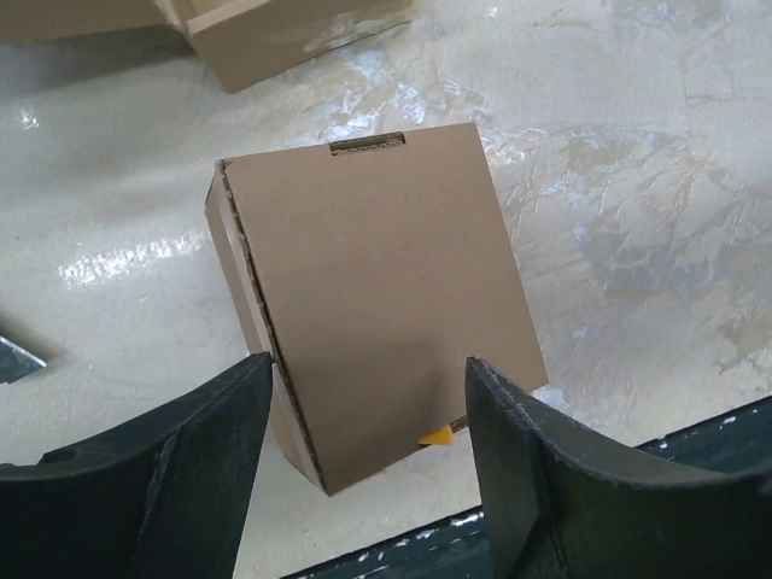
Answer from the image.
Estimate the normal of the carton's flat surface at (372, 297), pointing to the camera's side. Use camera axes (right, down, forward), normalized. (0.39, -0.08, -0.92)
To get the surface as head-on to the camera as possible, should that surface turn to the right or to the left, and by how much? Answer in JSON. {"turn": "left", "degrees": 21}
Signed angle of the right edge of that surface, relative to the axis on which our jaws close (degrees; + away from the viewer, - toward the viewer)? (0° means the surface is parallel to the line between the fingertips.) 23
